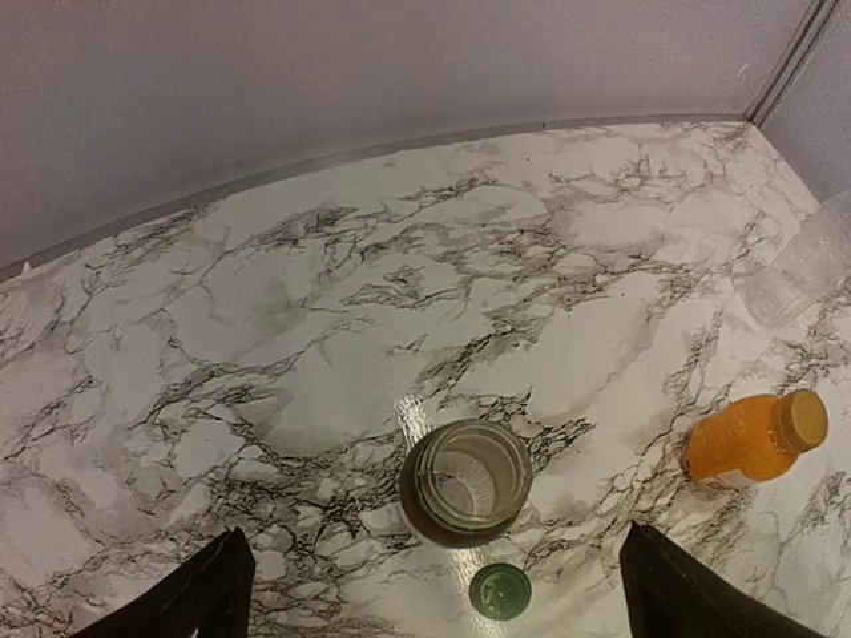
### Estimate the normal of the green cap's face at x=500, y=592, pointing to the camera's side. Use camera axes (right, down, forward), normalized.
[0.04, -0.31, -0.95]

